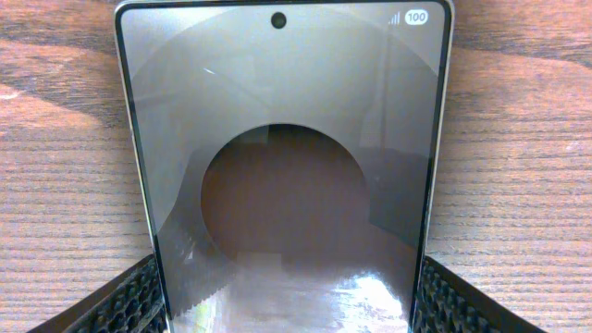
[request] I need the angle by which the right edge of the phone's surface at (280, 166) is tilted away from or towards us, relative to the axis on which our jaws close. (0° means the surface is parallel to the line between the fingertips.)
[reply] 1 deg towards.
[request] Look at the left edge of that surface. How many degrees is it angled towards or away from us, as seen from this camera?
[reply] 4 deg away.
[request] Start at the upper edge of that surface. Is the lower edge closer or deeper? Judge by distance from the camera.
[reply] Deeper.
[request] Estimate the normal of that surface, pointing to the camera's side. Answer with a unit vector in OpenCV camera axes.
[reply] [-0.02, 0.31, -0.95]
